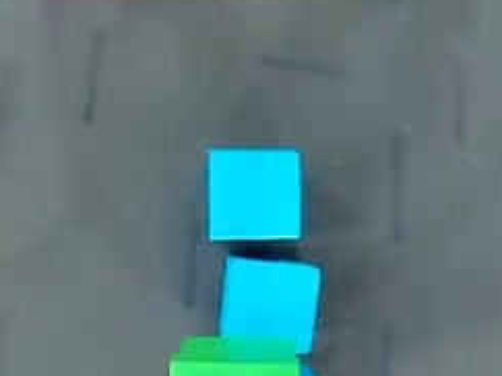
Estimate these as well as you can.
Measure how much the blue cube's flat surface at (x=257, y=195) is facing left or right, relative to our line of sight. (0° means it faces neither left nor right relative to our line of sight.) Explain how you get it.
Normal (right, down, forward): [0.08, -0.08, -0.99]
Result: right by 5°
